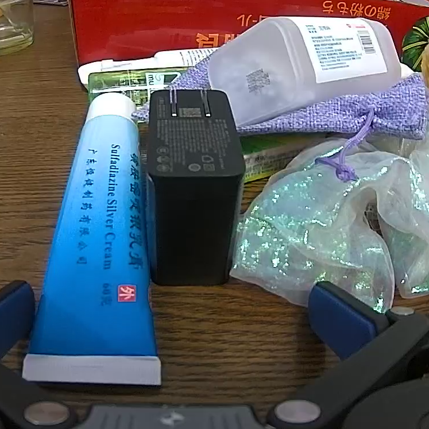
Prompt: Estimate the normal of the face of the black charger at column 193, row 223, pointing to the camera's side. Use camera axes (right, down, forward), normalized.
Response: x=0.08, y=0.68, z=-0.73

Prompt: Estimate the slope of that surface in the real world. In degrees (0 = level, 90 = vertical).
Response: 90°.

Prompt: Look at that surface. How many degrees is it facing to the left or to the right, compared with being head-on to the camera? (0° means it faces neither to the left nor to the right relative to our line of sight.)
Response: To the right by 3°.

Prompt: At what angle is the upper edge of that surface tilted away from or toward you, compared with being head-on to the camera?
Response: Toward me by 44°.

